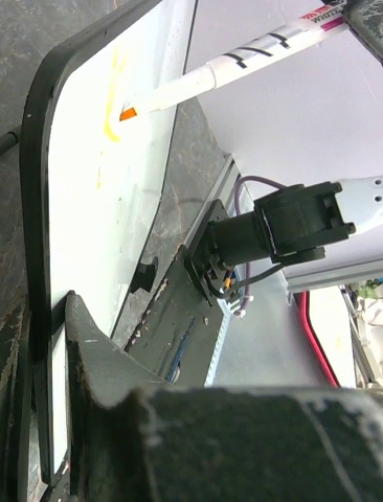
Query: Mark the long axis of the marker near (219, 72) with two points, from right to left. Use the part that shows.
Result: (347, 13) and (120, 117)
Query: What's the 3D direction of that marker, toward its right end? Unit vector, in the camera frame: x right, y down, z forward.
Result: [0.94, -0.34, 0.01]
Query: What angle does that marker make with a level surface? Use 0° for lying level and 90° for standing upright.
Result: 68 degrees
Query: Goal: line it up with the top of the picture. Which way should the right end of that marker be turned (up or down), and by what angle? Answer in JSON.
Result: {"turn": "down", "degrees": 25}
